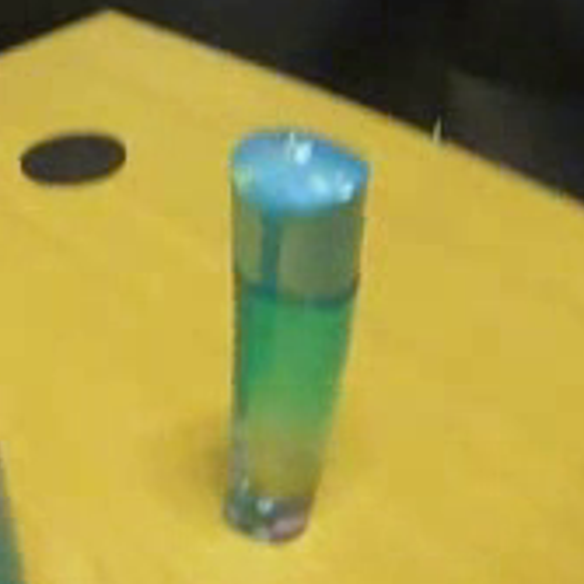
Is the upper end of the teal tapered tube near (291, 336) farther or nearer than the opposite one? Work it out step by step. Ends: upper (298, 131); lower (263, 539)
Axis, lower to upper (right, down, forward): (0.03, -0.71, -0.70)
Result: nearer
